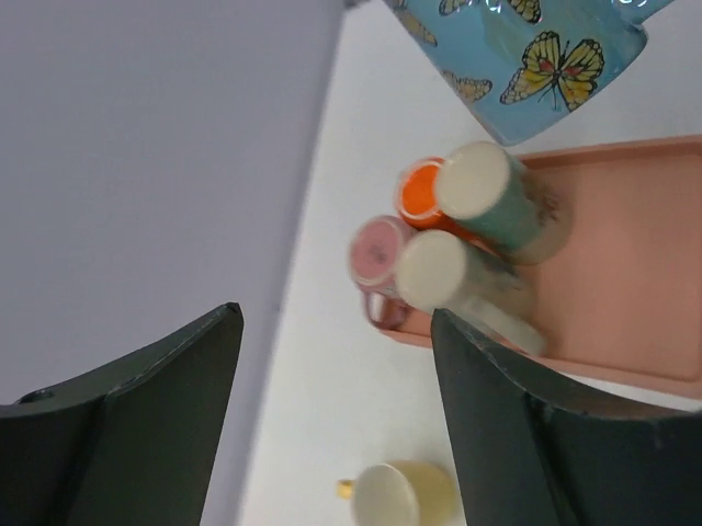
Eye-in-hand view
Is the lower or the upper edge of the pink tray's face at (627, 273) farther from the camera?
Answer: upper
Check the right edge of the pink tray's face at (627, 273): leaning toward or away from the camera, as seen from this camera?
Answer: toward
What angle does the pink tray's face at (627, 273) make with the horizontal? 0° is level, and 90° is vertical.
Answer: 2°
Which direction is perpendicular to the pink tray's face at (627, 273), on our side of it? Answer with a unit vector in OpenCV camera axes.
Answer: x=-0.65, y=-0.27, z=-0.71
